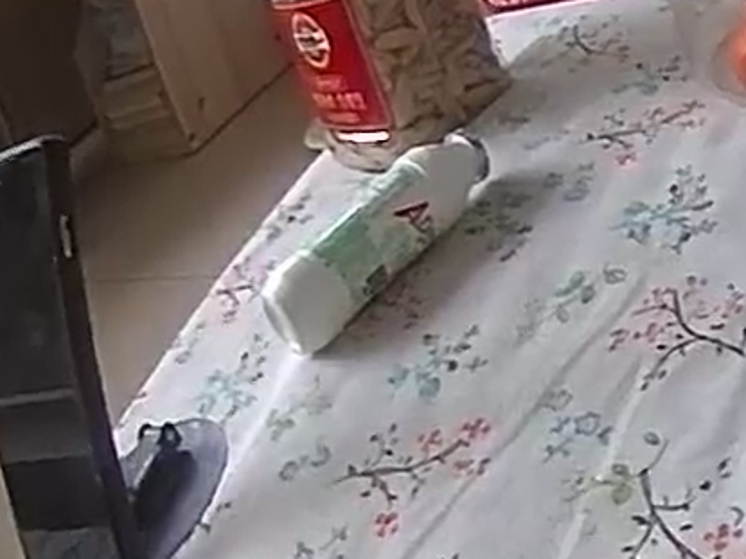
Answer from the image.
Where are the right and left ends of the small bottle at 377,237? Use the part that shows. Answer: 482,147 and 277,331
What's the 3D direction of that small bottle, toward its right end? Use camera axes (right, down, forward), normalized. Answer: x=0.73, y=-0.60, z=0.33
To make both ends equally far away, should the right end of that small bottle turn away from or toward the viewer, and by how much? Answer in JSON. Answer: {"turn": "toward", "degrees": 21}
